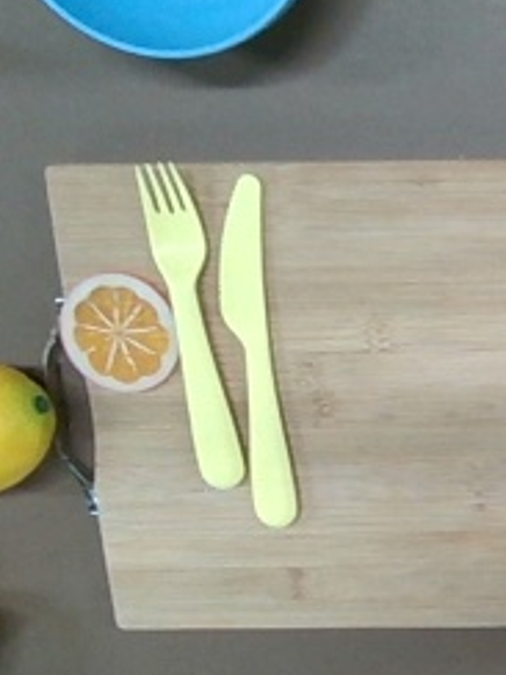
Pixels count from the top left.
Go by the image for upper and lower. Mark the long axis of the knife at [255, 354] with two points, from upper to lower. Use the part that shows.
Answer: [231, 175] and [279, 527]
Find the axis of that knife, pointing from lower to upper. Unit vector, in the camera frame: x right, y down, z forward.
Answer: x=-0.11, y=-0.98, z=-0.13
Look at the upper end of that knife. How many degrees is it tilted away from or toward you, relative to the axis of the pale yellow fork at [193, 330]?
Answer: 1 deg toward me.
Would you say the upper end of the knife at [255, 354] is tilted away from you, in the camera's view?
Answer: No.
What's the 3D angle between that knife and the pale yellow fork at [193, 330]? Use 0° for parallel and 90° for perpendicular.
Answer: 2 deg.
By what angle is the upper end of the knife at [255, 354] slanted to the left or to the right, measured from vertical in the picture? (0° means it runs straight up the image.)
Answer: 8 deg to the left.
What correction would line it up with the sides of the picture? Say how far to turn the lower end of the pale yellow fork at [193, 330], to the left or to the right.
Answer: Turn it 11 deg to the left.
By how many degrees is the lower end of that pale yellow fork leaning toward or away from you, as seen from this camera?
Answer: 6 deg away from me.
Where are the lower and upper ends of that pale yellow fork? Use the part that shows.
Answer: [224, 488] and [161, 165]
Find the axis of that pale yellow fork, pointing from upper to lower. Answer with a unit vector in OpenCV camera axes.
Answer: x=0.15, y=0.98, z=0.12
